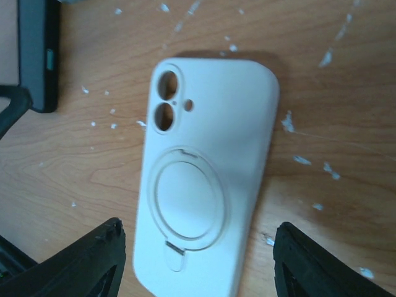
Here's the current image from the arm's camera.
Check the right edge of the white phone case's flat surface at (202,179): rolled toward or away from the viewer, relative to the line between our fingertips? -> Toward
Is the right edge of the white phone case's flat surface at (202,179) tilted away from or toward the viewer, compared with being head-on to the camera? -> Toward
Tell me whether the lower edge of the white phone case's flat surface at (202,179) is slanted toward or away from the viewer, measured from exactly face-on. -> Away
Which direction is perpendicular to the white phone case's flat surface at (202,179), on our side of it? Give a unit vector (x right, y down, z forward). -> (-0.60, 0.08, -0.80)
